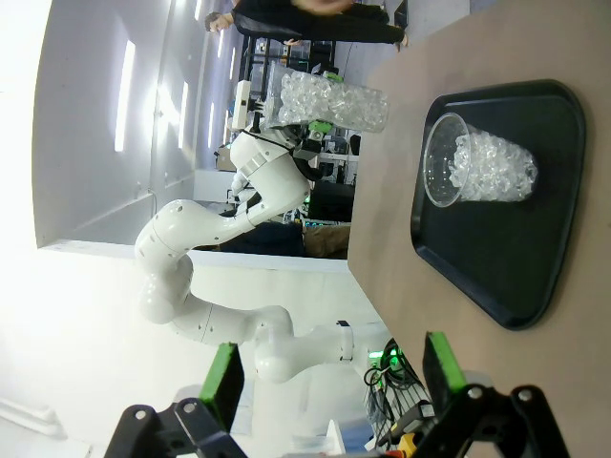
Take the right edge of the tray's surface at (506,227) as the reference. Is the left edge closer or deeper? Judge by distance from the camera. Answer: Deeper.
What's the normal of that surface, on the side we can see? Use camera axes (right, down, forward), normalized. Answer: [-0.99, -0.06, -0.14]
